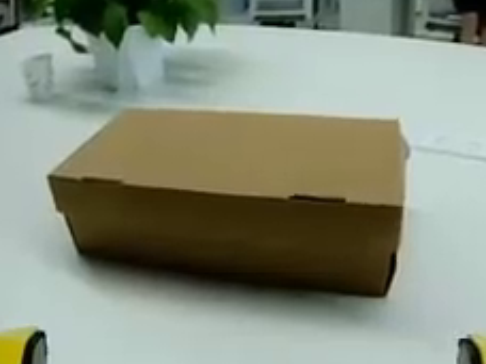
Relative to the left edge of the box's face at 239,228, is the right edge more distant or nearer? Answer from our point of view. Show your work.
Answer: Normal (right, down, forward): [-0.27, 0.55, -0.79]
Result: Nearer
